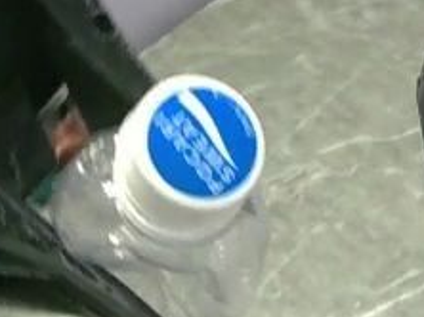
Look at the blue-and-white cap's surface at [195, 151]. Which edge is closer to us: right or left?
Left.
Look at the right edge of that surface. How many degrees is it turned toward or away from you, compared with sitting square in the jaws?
11 deg away.
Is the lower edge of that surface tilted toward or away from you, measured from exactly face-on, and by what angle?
1 deg toward.
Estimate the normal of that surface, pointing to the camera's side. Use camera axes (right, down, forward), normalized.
x=0.19, y=-0.01, z=-0.98
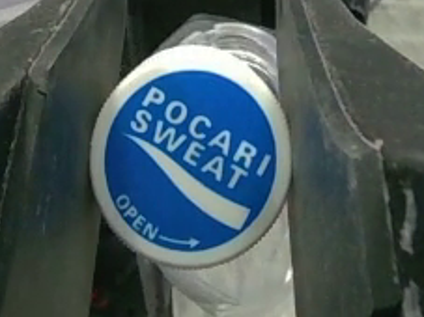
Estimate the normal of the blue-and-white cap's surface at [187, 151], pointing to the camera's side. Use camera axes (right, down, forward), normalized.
x=-0.13, y=0.15, z=-0.98
